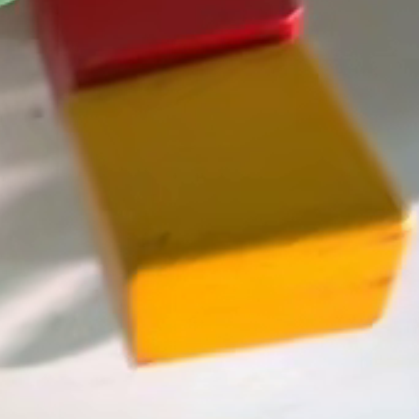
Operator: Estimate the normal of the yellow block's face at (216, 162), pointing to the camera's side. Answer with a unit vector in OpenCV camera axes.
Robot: x=0.04, y=-0.51, z=-0.86
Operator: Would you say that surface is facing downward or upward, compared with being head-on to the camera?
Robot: Up
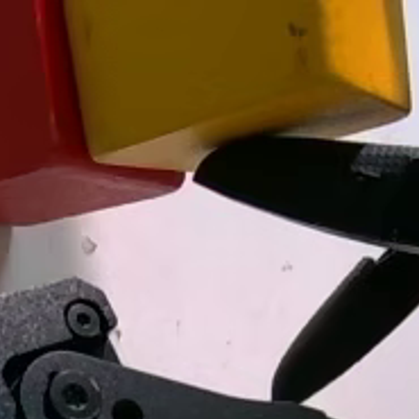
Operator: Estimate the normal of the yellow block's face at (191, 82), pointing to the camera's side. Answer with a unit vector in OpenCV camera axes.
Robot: x=-0.43, y=0.03, z=-0.90
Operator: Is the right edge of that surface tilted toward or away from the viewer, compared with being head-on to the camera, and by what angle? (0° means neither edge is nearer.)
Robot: 27 degrees toward
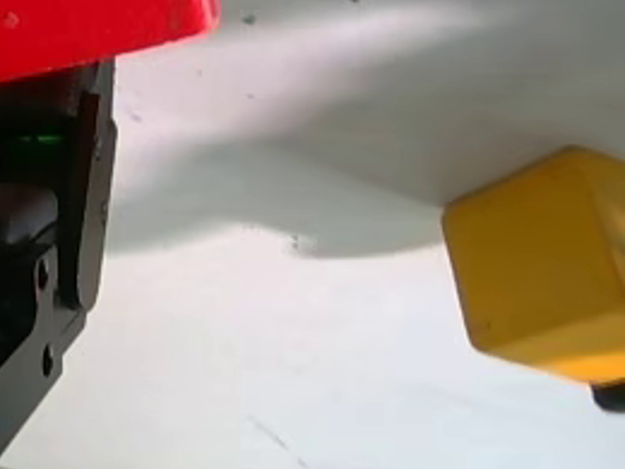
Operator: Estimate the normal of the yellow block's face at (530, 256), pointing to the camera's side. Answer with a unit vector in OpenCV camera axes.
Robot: x=-0.76, y=-0.20, z=-0.62
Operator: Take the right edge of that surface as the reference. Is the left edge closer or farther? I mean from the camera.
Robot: Farther
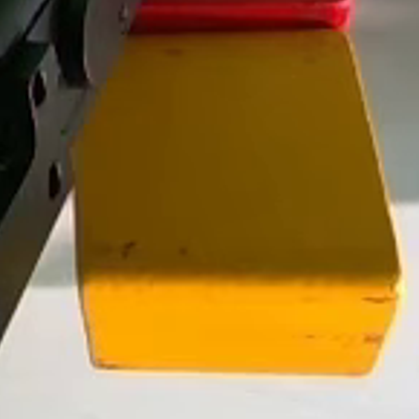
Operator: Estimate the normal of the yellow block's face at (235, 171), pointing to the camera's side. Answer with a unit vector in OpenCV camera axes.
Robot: x=0.05, y=-0.39, z=-0.92
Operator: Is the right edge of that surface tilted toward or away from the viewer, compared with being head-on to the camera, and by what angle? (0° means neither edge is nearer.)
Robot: 4 degrees away
